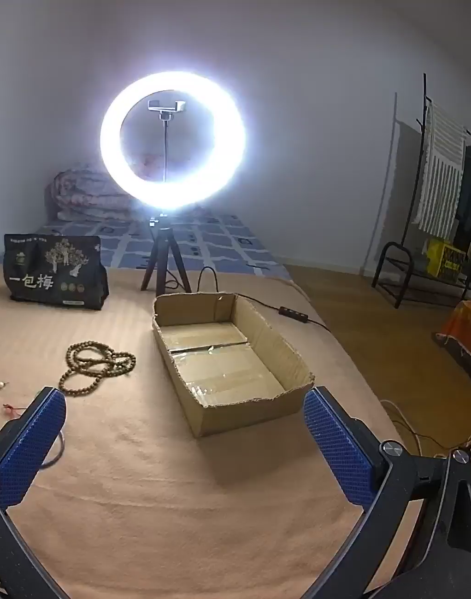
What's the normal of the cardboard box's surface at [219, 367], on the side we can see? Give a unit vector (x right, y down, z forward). [0.17, -0.89, -0.43]
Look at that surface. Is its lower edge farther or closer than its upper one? closer
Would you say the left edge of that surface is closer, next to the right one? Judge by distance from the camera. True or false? true
